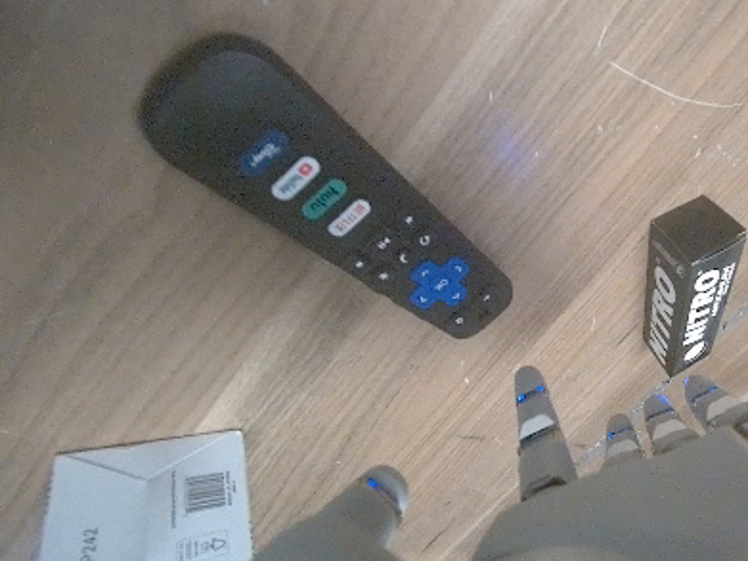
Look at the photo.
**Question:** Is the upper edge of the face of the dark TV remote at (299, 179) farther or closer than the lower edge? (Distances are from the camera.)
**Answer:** closer

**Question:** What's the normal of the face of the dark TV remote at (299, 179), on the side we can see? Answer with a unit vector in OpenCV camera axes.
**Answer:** x=0.11, y=0.61, z=-0.78

